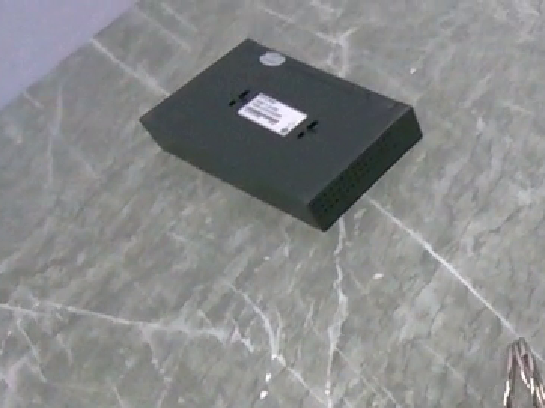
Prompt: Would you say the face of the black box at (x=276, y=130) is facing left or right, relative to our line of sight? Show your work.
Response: Normal (right, down, forward): [-0.41, -0.66, -0.64]
Result: left

